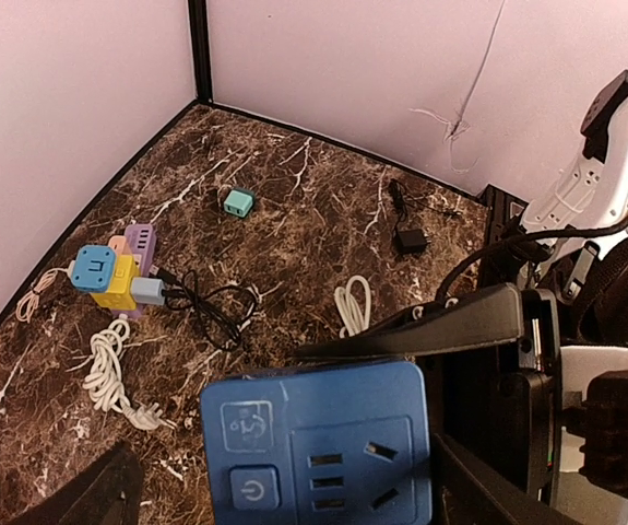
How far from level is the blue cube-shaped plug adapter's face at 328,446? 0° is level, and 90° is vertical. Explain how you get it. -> Normal (right, down, forward): x=-0.01, y=-0.26, z=-0.96
Up: x=0.12, y=-0.54, z=-0.84
Result: 19 degrees
